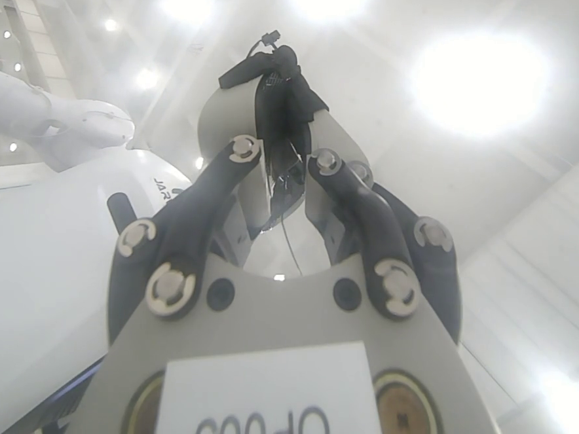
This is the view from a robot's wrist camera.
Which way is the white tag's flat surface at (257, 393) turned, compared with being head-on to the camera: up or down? Up.
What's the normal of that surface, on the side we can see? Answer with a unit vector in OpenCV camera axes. [0.02, -0.57, -0.82]
